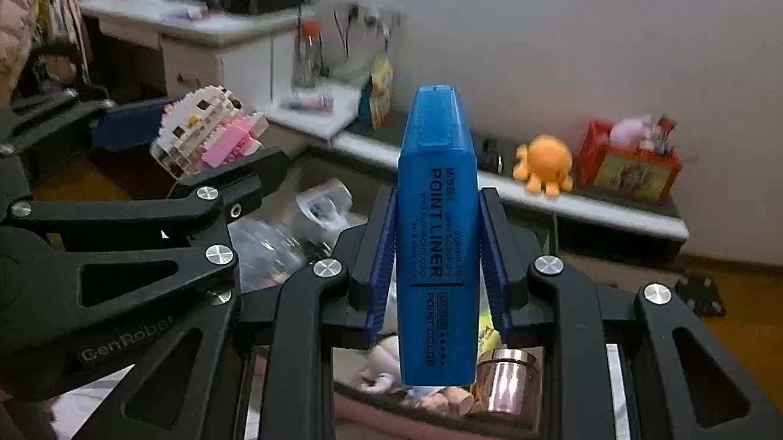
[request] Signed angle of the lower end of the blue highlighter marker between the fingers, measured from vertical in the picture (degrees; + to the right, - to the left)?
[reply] 0
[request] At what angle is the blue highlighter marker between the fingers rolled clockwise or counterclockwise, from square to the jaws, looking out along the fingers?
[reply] 0°.
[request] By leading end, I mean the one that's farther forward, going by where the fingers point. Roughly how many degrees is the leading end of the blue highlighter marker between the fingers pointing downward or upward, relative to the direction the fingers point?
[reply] 48° up.
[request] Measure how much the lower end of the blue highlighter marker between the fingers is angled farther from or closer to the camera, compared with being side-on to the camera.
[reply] 8° closer.
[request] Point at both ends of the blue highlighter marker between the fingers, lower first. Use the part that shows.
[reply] (437, 385) and (438, 85)
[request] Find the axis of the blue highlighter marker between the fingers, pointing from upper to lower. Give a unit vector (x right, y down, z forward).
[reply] x=-0.04, y=0.99, z=-0.16
